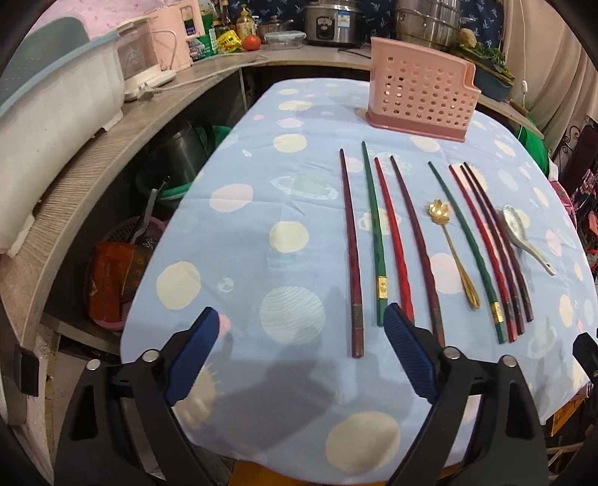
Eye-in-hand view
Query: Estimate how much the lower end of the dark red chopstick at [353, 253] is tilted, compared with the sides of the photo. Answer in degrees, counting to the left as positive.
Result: -4
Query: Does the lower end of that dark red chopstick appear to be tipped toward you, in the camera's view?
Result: Yes.
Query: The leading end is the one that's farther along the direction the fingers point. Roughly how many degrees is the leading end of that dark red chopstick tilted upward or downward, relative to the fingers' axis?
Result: Up by 41 degrees.
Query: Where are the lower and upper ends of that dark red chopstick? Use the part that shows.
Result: [357, 358] and [341, 149]
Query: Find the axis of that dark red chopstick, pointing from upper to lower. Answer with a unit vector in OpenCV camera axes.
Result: x=-0.06, y=0.83, z=-0.55
